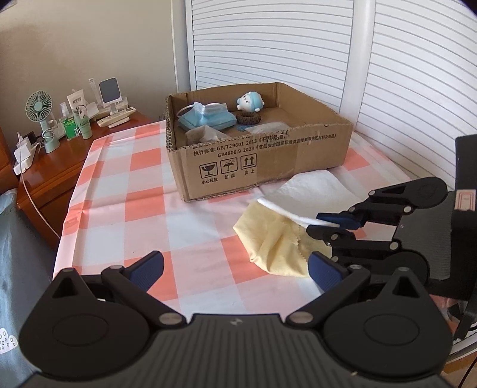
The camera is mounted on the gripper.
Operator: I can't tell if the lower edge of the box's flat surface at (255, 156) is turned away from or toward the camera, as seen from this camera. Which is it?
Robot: Away
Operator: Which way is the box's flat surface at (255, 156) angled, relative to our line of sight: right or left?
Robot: Right
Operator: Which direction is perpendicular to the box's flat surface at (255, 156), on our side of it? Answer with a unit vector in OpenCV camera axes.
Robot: x=0.32, y=0.64, z=-0.70
